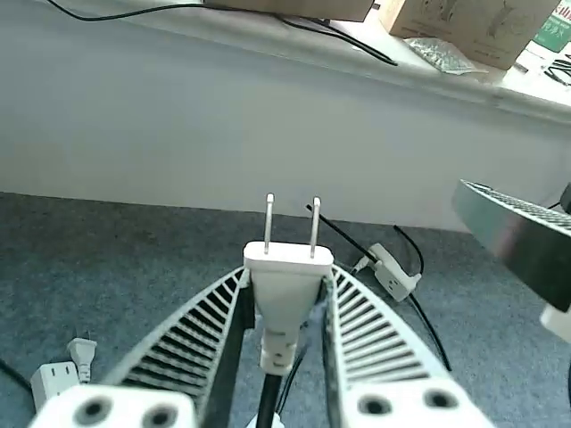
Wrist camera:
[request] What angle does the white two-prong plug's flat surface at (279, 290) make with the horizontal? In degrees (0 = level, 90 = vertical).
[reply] 75 degrees
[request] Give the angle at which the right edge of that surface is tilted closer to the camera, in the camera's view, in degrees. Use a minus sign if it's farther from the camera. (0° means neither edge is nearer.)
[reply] 7
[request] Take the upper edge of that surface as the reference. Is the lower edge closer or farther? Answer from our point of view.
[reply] farther
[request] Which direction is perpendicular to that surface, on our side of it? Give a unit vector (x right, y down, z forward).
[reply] (-0.09, 0.39, -0.92)
